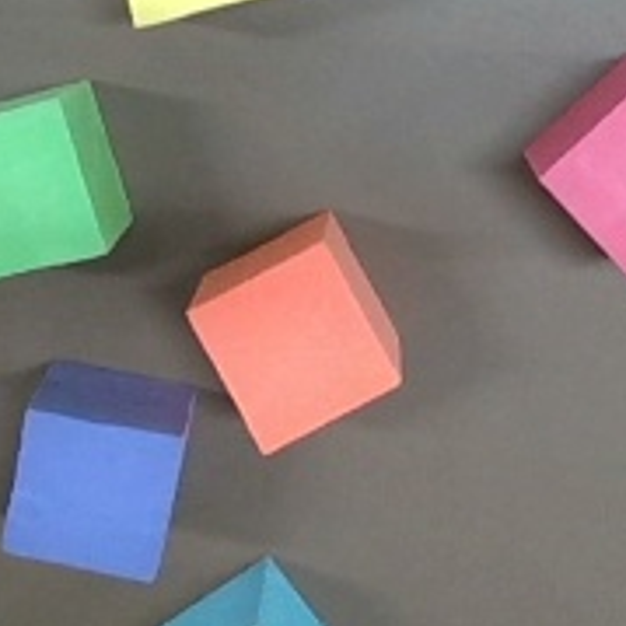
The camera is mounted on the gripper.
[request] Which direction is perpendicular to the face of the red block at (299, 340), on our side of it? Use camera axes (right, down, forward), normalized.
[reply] x=-0.08, y=0.25, z=-0.97
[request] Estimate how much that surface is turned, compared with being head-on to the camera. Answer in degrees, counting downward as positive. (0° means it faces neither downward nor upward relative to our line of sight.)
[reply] 16
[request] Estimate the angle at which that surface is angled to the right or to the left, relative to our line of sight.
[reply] 6 degrees left
